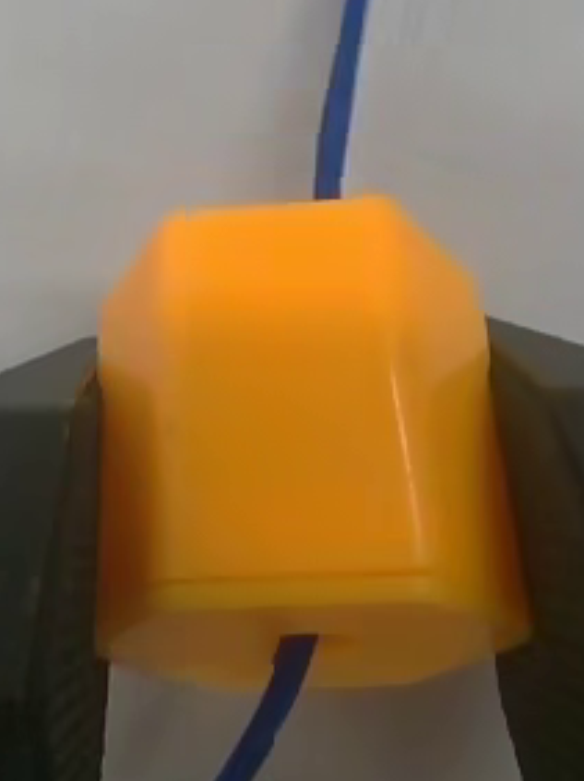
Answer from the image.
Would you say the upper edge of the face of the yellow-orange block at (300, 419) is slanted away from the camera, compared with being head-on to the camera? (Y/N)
Y
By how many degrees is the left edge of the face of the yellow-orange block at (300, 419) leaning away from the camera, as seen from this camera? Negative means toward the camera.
3
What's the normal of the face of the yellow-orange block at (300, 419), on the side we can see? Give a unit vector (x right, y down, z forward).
x=-0.06, y=-0.38, z=-0.92
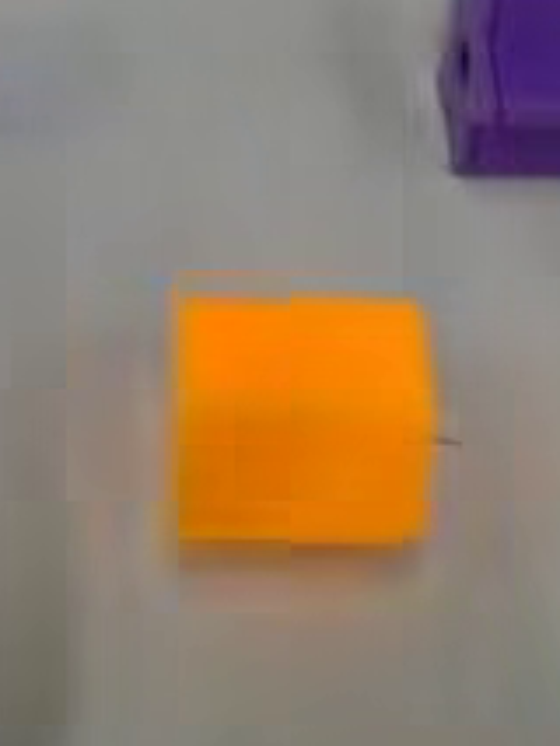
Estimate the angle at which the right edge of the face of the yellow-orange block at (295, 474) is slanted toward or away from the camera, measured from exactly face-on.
away from the camera by 4°
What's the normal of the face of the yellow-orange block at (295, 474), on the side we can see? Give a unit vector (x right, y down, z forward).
x=0.04, y=0.67, z=-0.74
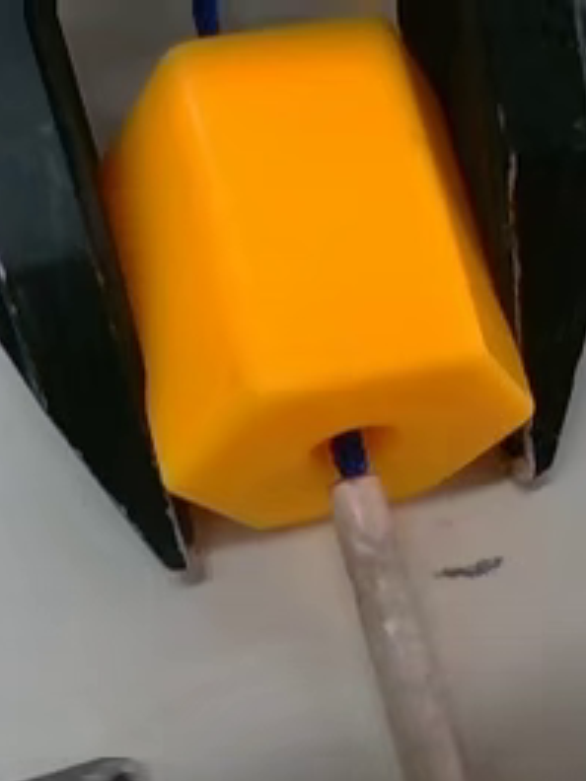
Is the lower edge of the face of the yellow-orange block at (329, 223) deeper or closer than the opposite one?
closer
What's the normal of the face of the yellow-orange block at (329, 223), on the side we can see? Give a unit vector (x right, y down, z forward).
x=0.04, y=-0.42, z=-0.91
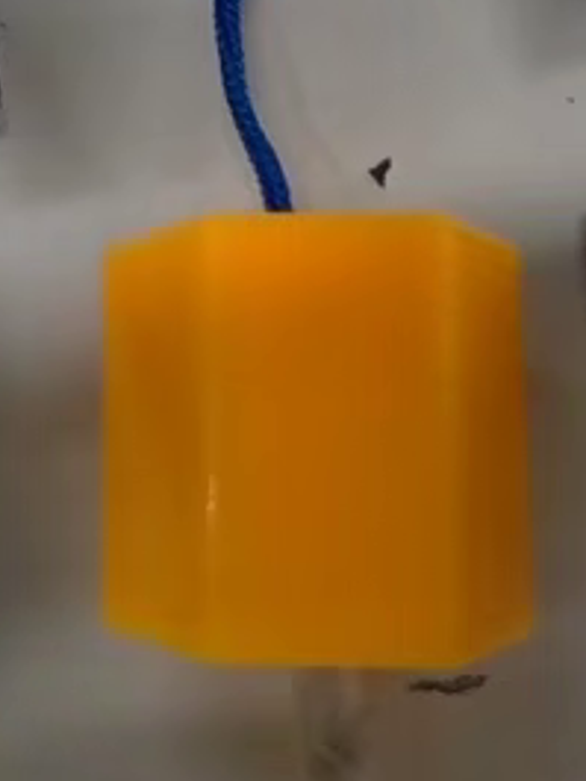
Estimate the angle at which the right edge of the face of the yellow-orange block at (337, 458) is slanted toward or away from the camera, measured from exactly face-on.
away from the camera by 5°
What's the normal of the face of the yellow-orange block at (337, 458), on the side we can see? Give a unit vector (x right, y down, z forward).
x=0.06, y=-0.03, z=-1.00
